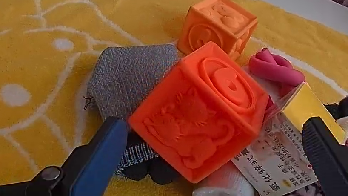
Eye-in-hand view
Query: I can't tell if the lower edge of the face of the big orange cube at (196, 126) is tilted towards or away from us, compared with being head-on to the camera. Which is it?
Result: away
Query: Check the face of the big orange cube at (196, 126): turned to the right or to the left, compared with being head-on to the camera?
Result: left
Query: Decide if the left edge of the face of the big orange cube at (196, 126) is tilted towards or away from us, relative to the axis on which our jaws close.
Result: away
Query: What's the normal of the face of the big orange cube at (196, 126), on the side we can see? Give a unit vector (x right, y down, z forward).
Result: (-0.39, 0.40, -0.83)
